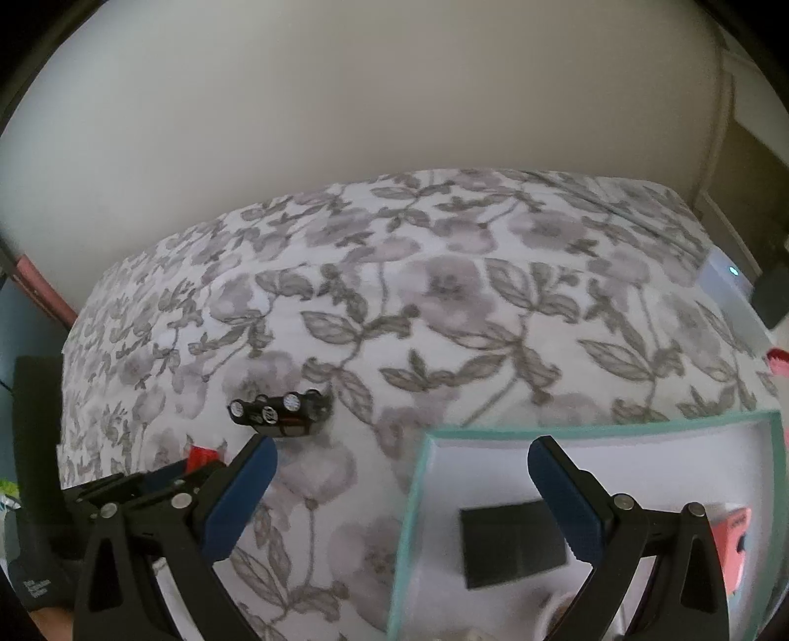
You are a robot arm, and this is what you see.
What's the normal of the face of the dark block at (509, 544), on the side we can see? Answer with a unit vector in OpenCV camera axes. (-0.11, -0.58, -0.81)
